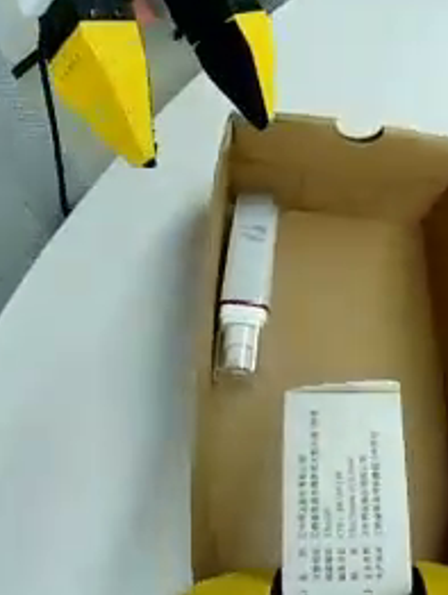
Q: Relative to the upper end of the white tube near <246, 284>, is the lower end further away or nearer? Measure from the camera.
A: nearer
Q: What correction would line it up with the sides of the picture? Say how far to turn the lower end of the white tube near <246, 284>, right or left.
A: turn it 6° right
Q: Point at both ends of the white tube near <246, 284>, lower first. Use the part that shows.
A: <237, 374> and <257, 194>
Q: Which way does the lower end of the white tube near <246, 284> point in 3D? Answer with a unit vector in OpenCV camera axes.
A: (-0.11, 0.91, -0.39)
